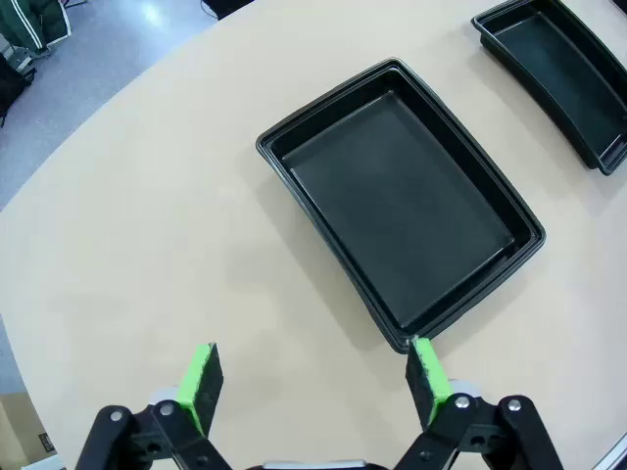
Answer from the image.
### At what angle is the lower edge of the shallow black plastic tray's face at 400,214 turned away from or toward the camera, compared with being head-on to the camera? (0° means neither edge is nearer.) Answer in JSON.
{"direction": "toward", "degrees": 14}

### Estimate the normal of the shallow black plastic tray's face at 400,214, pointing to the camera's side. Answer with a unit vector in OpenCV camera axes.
(-0.12, -0.19, -0.97)

